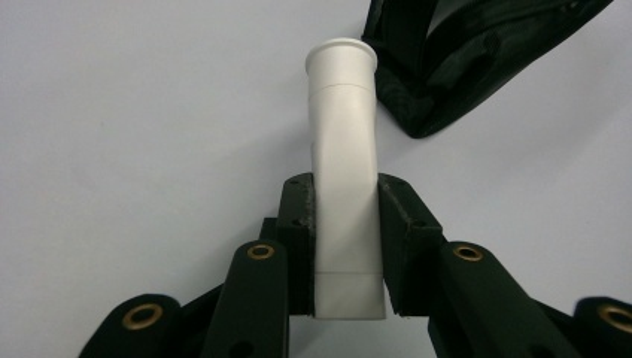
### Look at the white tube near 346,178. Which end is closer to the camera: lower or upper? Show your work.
Ends: lower 350,318; upper 341,37
Axis, upper to lower (right, down, forward): (0.00, 0.94, -0.33)
Result: lower

